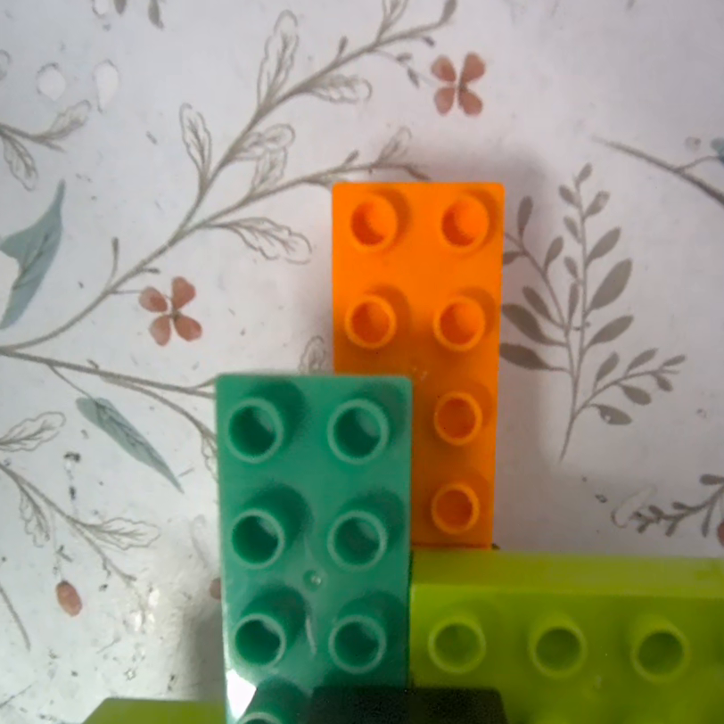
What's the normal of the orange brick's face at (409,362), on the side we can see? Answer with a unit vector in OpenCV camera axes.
[-0.07, -0.03, -1.00]

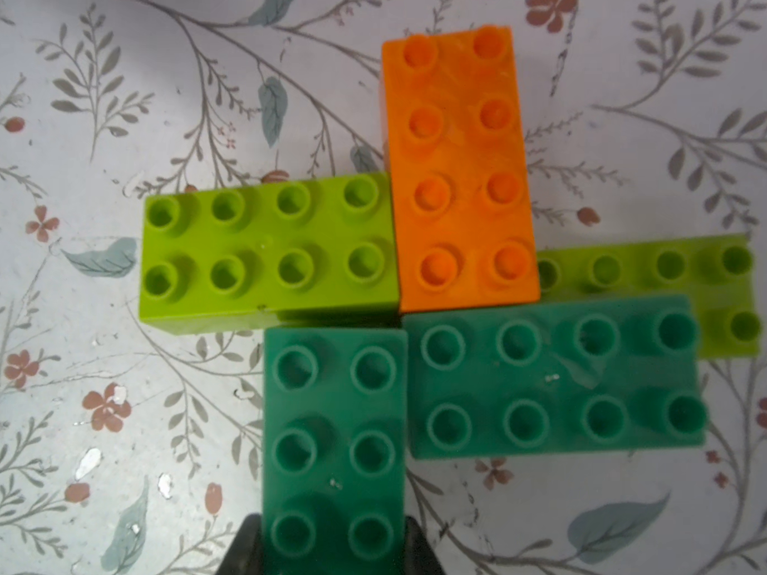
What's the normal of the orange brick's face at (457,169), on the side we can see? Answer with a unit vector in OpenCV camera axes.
[0.02, -0.15, -0.99]

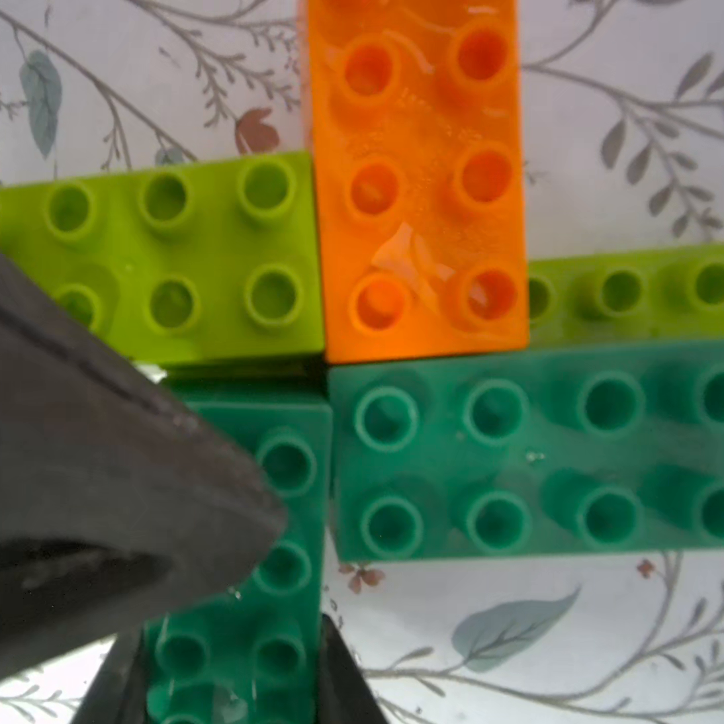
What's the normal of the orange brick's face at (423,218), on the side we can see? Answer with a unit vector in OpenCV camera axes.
[0.17, 0.01, -0.98]

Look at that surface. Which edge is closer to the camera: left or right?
Left.

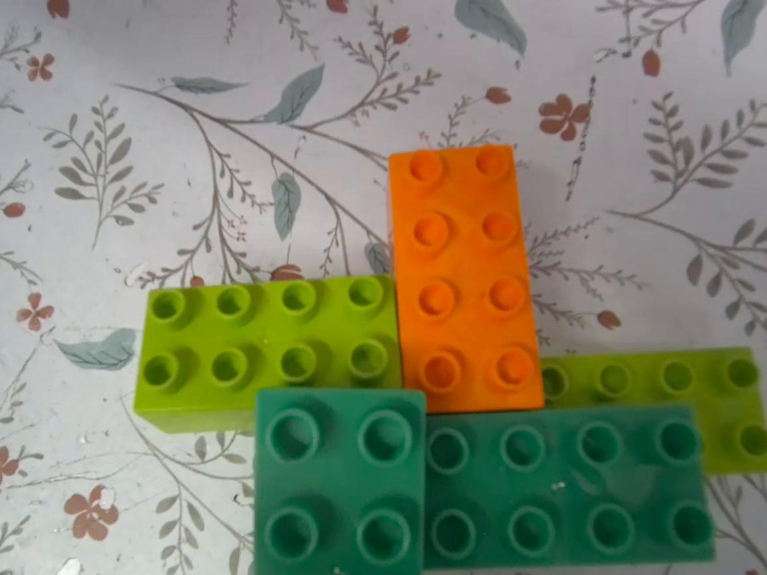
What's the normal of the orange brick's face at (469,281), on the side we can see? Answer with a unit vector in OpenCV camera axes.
[0.02, -0.44, -0.90]

